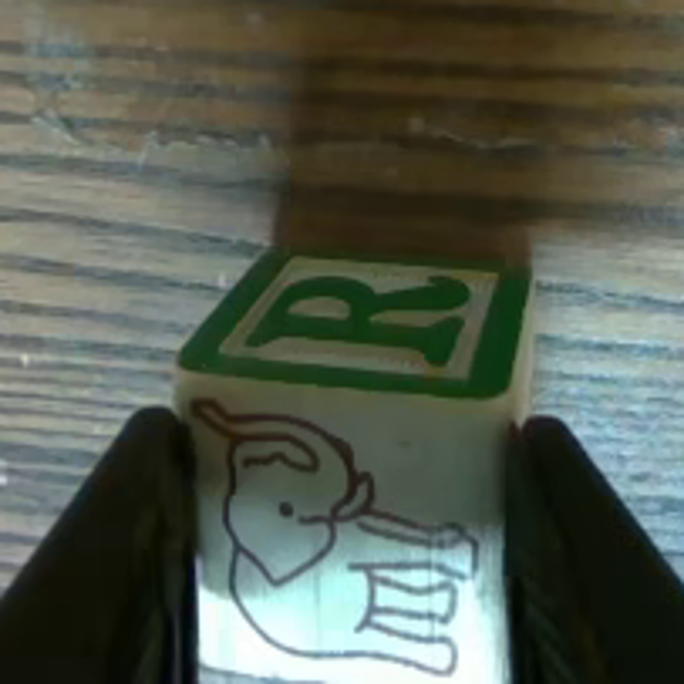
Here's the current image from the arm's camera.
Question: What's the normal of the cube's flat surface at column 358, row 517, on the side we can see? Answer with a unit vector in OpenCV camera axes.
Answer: x=-0.12, y=0.36, z=-0.92

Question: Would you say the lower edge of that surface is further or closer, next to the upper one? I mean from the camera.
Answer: further

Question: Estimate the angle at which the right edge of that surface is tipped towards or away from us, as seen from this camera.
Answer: towards by 7°

